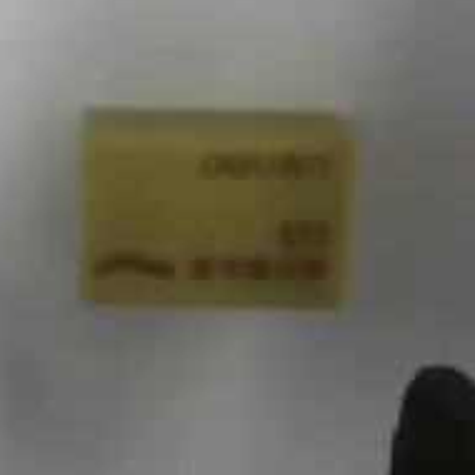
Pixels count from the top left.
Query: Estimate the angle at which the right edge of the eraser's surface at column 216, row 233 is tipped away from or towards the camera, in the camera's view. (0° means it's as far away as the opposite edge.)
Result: away by 4°
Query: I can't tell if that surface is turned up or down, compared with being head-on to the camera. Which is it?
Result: down
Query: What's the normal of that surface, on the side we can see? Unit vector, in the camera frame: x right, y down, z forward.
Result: (0.08, 0.31, -0.95)
